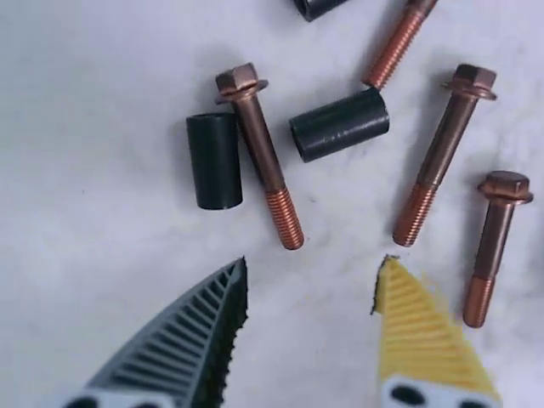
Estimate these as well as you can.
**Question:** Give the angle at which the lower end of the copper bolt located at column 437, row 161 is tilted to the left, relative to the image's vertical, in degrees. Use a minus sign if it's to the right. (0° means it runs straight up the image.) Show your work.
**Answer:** Ends: lower column 400, row 245; upper column 478, row 67
Result: 24

